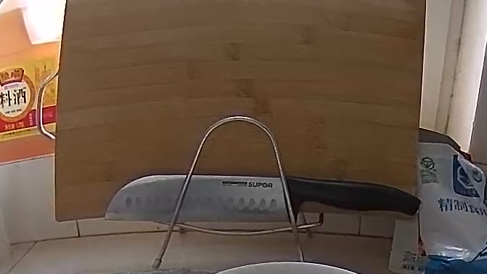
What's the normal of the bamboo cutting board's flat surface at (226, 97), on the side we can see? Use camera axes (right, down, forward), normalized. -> (-0.04, -0.13, -0.99)
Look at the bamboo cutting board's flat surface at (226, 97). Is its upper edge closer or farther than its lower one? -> Farther.
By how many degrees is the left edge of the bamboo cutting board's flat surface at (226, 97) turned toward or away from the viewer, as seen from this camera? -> Away by 4°.
